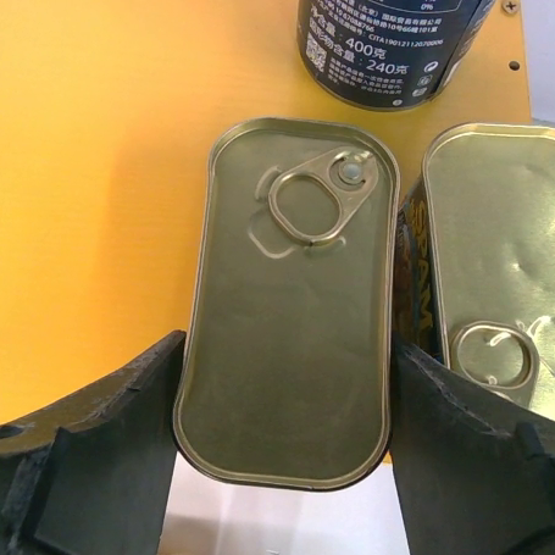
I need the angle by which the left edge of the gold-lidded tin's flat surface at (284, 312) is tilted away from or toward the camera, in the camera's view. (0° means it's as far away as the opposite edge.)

2 deg toward

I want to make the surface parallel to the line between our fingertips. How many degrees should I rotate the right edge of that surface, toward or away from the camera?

turn it 1 deg toward the camera

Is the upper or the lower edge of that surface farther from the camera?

upper

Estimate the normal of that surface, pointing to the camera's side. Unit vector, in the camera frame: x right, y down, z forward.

(0.01, -0.28, -0.96)

